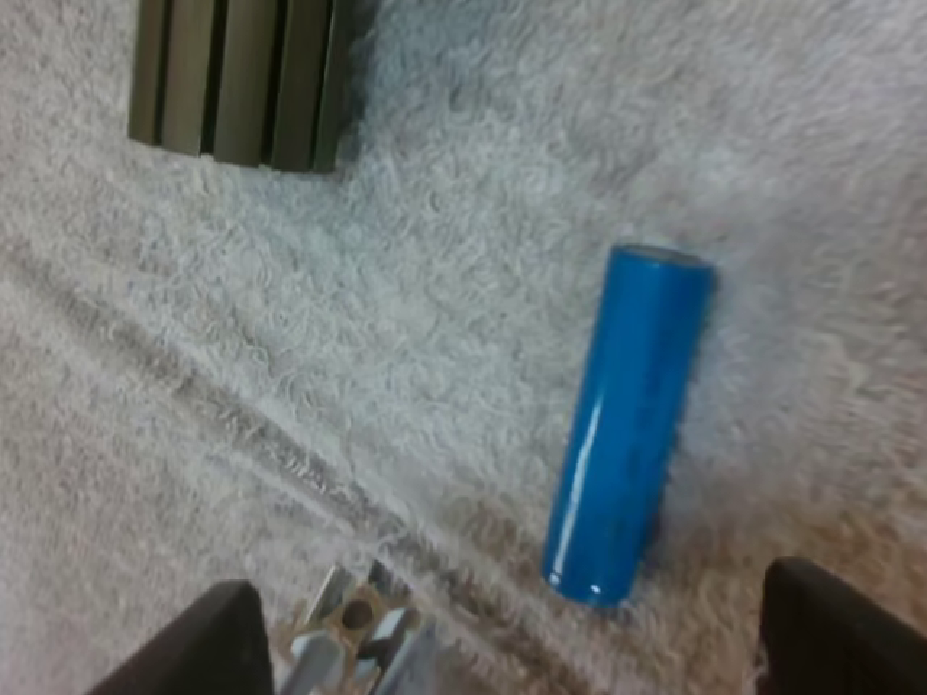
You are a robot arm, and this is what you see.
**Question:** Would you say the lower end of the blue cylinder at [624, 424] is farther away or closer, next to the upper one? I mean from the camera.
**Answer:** farther away

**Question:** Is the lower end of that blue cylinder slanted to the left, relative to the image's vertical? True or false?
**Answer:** true

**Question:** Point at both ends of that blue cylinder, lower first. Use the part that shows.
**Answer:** [581, 602] and [667, 250]

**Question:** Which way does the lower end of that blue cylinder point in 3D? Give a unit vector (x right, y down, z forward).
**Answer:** (-0.18, 0.95, 0.24)

